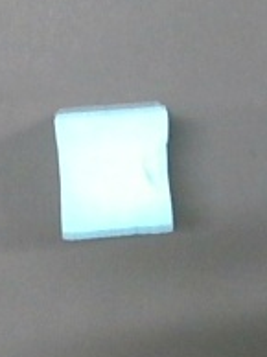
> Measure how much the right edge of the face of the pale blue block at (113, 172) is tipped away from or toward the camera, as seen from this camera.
Away from the camera by 1°
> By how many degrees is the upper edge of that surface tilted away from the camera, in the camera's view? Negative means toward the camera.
-2
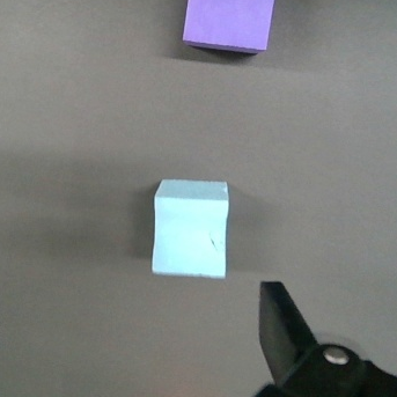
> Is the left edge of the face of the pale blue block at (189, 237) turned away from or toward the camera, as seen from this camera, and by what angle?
Away from the camera by 2°
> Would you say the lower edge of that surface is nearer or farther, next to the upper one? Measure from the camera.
Farther
